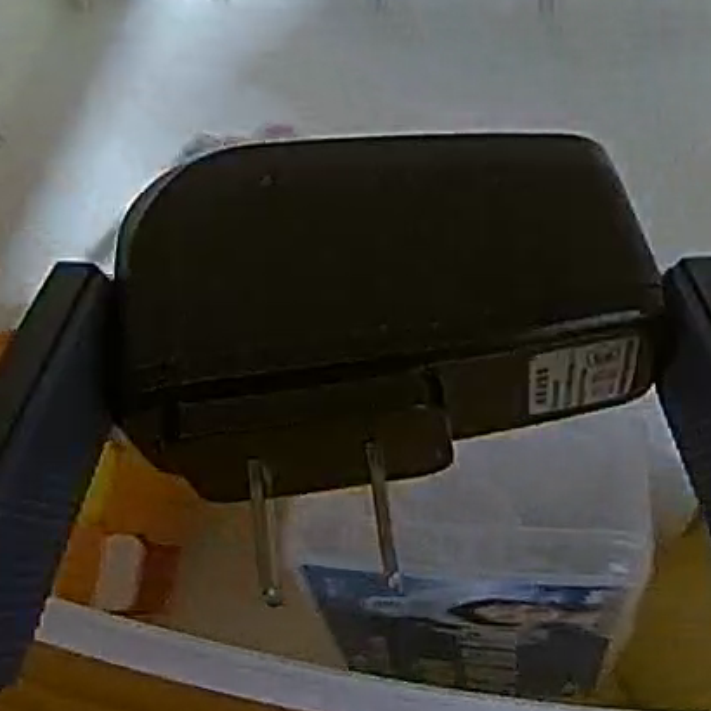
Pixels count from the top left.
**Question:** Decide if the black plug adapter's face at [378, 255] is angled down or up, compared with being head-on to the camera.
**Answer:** Up

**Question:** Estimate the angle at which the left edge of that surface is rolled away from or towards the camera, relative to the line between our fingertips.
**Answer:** 1° towards

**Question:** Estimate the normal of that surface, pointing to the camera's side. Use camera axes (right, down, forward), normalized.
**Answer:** x=-0.01, y=-0.47, z=-0.88

